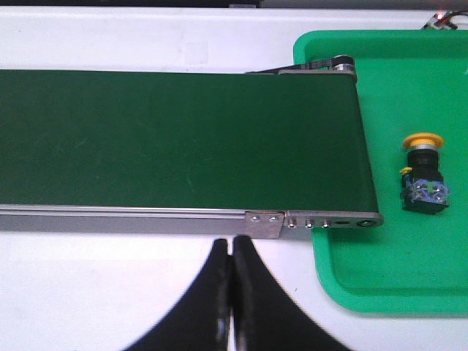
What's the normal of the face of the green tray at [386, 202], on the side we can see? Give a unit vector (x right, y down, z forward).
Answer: (0.00, -0.45, -0.89)
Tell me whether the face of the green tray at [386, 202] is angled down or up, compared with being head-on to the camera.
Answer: Up.
